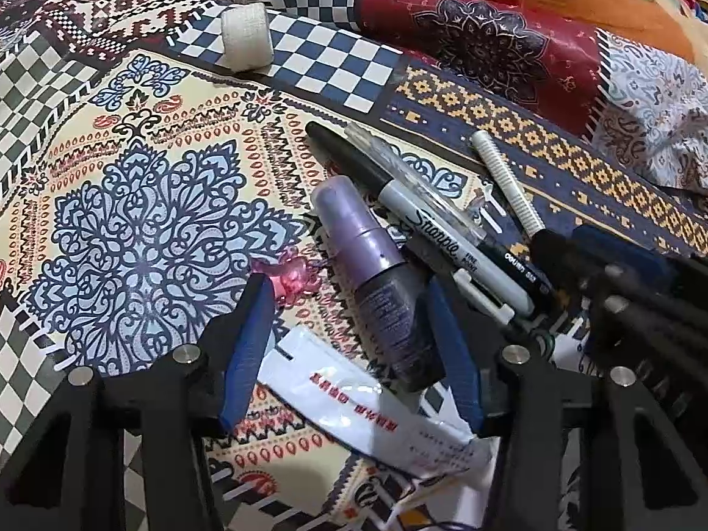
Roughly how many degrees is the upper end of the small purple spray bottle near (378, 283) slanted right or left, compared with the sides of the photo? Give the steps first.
Ends: upper (326, 180); lower (430, 384)
Result: 27 degrees left.

